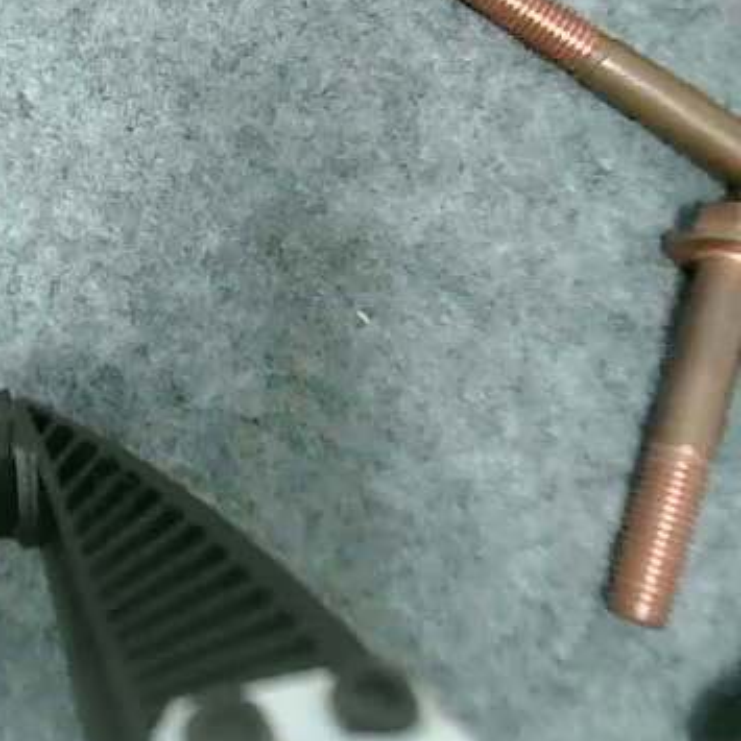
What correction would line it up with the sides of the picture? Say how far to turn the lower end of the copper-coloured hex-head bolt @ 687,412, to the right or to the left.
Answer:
turn it 13 degrees right
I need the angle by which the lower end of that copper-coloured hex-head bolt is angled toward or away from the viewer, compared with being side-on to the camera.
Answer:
16 degrees toward
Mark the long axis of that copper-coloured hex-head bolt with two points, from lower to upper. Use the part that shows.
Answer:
639,623 and 734,201
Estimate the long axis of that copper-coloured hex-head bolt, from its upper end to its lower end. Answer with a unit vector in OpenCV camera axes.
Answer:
x=-0.29, y=0.93, z=-0.23
